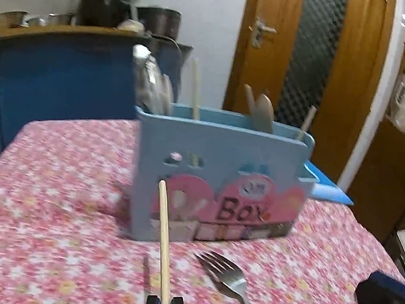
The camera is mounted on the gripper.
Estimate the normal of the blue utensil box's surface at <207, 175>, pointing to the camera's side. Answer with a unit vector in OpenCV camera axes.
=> x=0.20, y=0.37, z=-0.91
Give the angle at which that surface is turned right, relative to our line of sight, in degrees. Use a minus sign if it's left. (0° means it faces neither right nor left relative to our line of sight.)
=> 14
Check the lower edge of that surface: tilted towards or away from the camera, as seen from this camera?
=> away from the camera
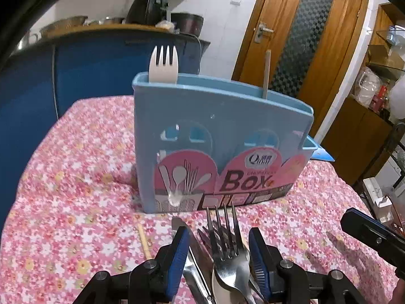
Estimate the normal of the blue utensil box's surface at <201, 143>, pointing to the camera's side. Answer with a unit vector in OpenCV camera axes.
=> x=0.16, y=0.54, z=-0.83
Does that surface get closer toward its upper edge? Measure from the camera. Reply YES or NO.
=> YES
